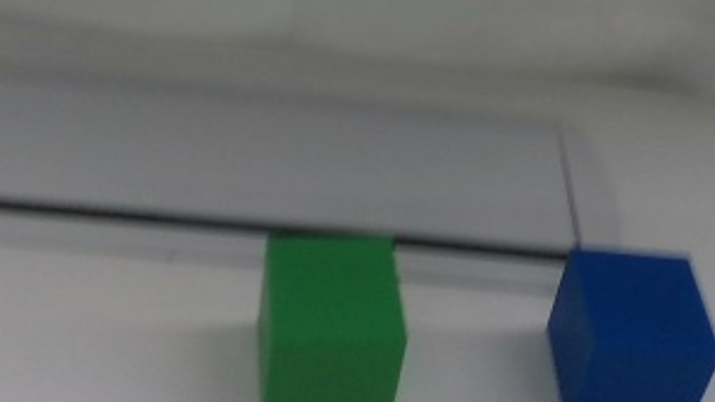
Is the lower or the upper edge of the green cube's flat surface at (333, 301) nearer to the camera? lower
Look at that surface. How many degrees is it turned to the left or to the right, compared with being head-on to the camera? 4 degrees right
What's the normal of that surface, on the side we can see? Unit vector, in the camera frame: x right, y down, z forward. x=0.06, y=-0.77, z=-0.63
